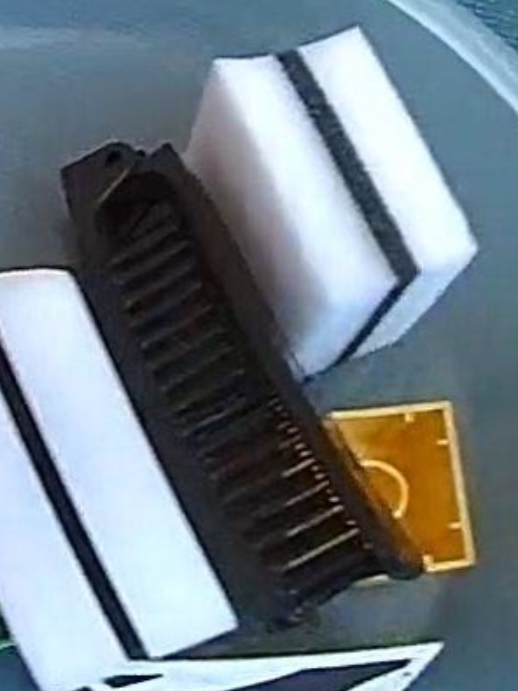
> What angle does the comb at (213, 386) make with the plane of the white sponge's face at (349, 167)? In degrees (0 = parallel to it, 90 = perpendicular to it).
9 degrees
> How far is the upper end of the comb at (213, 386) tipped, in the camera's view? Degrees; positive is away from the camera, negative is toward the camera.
26
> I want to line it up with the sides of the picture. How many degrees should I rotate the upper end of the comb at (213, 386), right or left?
Turn it right by 26 degrees
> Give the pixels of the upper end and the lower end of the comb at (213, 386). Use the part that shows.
(105, 148) and (330, 615)
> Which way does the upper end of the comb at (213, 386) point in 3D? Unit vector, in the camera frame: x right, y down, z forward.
[-0.40, -0.81, 0.42]
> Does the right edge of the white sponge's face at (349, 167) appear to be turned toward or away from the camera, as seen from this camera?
Away
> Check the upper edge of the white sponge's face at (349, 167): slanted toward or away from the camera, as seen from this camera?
Away
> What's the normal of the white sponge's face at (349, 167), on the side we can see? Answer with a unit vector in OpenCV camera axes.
[0.14, -0.36, -0.92]
